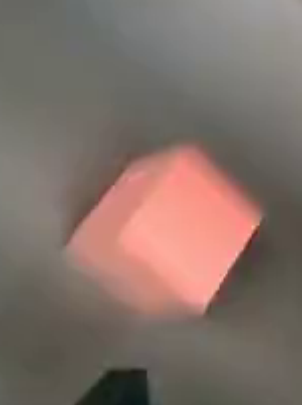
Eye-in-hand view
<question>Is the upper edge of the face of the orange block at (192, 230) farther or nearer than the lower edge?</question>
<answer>Farther</answer>
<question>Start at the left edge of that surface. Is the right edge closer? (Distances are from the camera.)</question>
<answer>No</answer>
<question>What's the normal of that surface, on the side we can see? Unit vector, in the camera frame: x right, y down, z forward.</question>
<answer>x=0.47, y=-0.15, z=-0.87</answer>
